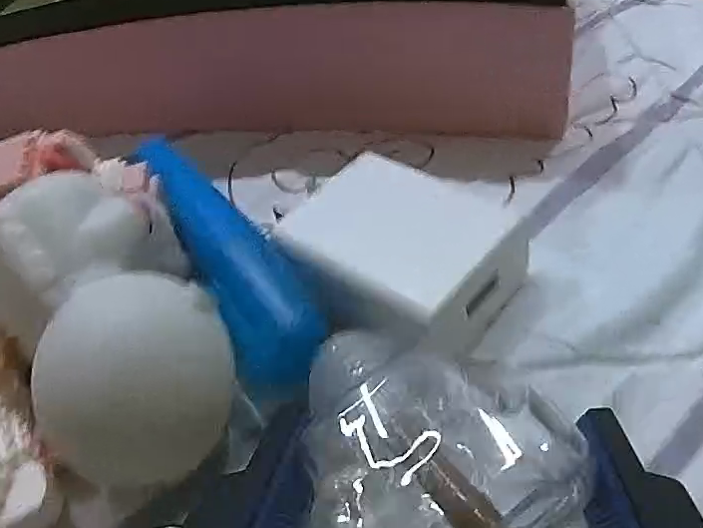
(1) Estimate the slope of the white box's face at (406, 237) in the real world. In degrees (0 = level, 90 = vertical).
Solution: 1 degree
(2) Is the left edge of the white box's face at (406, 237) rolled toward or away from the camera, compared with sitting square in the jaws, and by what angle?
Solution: away by 3 degrees
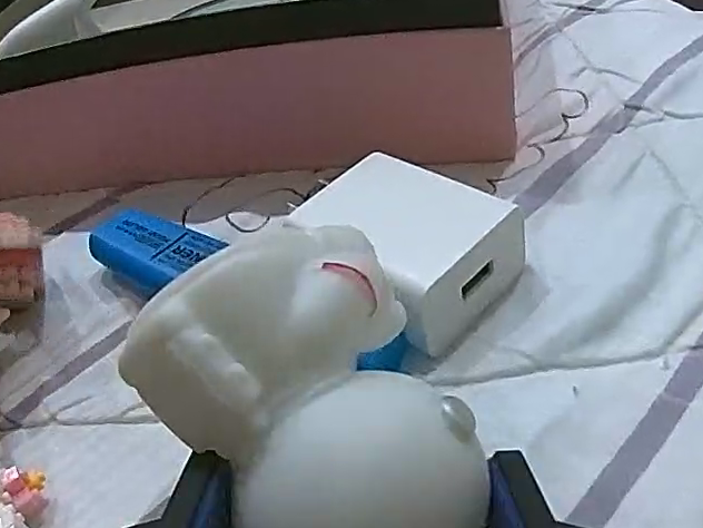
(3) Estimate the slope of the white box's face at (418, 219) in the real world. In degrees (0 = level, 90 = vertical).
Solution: 0 degrees
